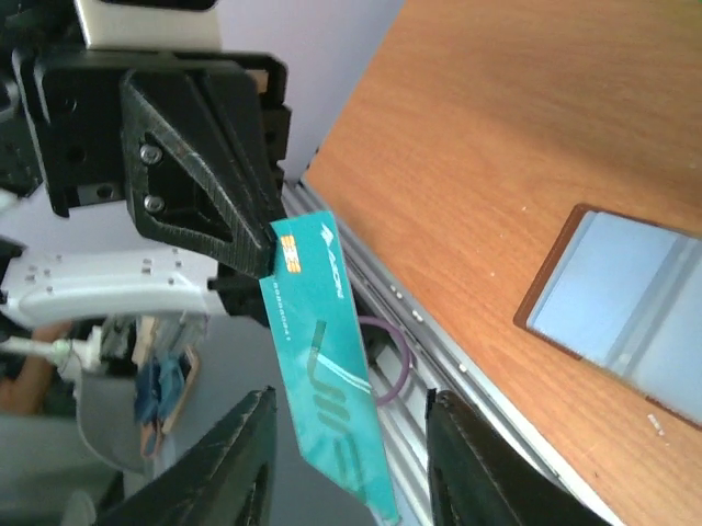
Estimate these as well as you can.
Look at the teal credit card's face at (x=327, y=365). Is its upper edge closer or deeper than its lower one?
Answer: closer
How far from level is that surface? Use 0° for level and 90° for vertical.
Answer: 30 degrees
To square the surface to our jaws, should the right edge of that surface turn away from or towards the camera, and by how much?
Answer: turn it away from the camera by 50 degrees
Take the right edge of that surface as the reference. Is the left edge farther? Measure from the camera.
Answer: yes
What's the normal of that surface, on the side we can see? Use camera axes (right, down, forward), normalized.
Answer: x=-0.76, y=0.23, z=-0.60
